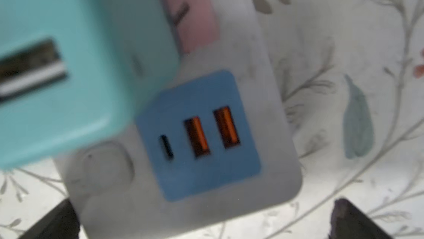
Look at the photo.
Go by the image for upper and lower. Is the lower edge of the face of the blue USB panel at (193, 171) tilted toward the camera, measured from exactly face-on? no
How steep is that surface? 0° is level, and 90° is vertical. 2 deg
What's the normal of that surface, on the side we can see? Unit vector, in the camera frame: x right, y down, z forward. [-0.01, 0.33, -0.94]
